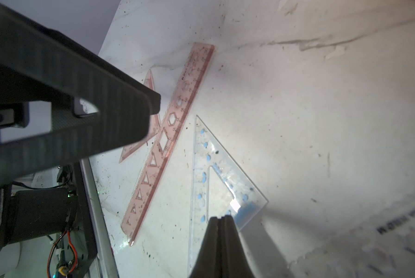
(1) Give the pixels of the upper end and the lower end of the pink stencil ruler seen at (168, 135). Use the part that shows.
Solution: (207, 41) and (122, 244)
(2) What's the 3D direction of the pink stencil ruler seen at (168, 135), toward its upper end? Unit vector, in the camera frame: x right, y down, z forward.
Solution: x=0.43, y=-0.89, z=-0.14
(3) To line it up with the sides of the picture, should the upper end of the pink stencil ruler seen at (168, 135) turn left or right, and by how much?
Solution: turn it left by 23°
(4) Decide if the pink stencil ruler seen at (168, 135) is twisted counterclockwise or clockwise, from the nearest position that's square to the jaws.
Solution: clockwise
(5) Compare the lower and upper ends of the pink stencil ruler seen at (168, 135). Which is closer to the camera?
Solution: the upper end
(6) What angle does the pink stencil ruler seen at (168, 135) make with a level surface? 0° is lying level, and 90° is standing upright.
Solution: 0°
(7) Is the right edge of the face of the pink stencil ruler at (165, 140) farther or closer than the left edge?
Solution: closer
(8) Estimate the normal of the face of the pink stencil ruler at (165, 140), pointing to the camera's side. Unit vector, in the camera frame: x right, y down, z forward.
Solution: x=-0.60, y=-0.16, z=-0.78
